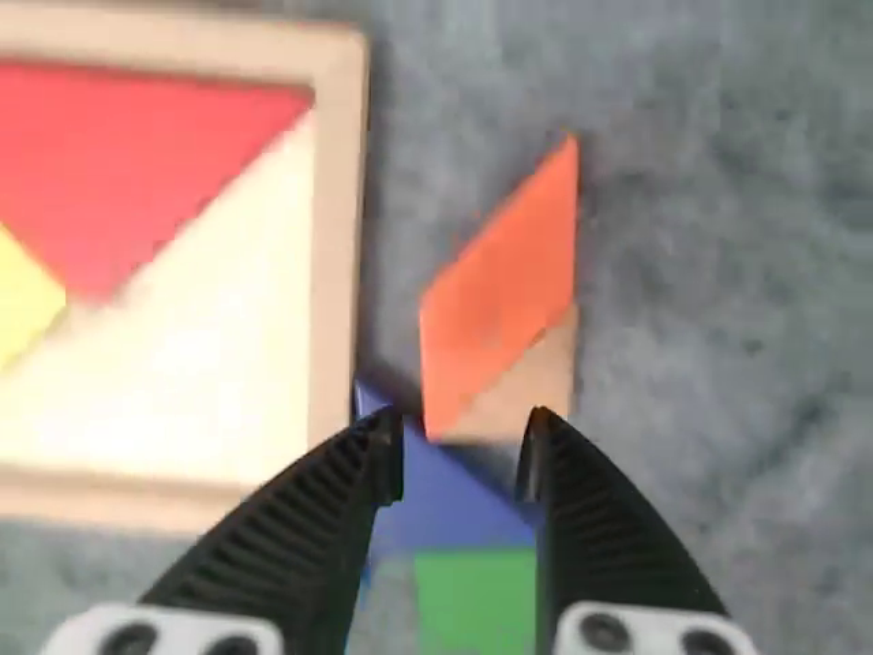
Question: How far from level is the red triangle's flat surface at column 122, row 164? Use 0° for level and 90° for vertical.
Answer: 2 degrees.

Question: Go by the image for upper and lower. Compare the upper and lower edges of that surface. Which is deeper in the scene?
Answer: The lower edge.

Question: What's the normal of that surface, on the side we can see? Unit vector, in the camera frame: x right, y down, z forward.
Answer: x=-0.02, y=0.39, z=-0.92

